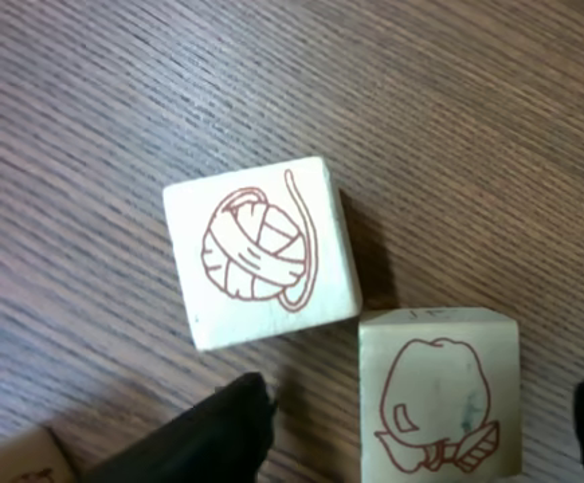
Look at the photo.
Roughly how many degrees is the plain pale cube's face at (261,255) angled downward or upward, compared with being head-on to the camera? 1 degree up
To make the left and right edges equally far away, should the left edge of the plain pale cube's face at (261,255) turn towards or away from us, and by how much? Turn it 15 degrees towards us
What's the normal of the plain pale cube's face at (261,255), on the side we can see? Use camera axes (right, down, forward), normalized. (-0.20, -0.05, -0.98)
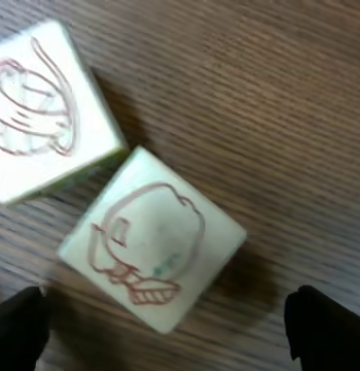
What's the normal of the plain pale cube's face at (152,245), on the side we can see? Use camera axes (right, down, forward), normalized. (0.04, 0.07, -1.00)
